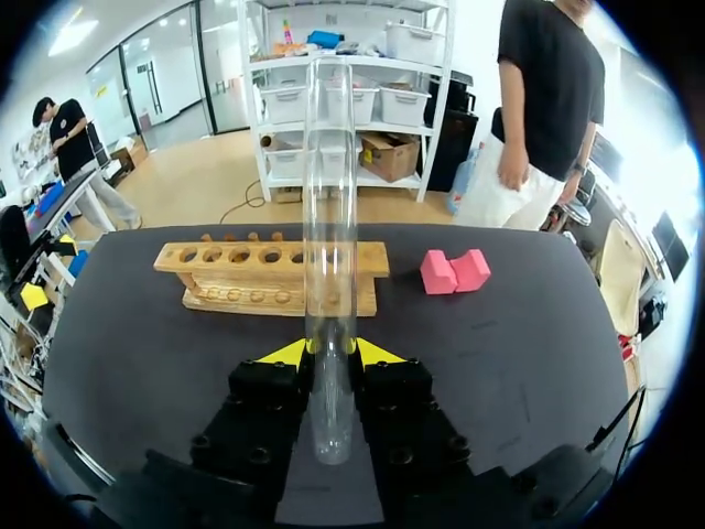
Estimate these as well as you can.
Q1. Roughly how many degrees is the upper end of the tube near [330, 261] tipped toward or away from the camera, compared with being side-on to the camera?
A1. Toward by 1°

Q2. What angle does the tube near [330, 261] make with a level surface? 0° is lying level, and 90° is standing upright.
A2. 39°

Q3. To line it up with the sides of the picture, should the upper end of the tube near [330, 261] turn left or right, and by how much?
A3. Turn it right by 1°

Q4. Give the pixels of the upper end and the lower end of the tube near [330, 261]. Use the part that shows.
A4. [329, 57] and [336, 464]

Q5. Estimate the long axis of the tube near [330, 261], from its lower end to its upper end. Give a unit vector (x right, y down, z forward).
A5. [-0.02, -1.00, -0.02]

